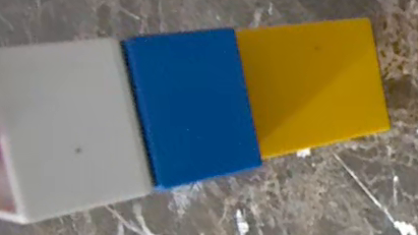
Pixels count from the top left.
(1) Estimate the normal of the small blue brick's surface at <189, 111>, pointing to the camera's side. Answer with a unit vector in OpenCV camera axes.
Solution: (0.34, 0.06, -0.94)
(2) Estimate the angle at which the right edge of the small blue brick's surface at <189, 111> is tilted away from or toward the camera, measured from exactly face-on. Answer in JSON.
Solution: {"direction": "away", "degrees": 19}
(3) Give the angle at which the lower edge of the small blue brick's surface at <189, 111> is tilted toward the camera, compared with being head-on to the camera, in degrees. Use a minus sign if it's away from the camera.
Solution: -3
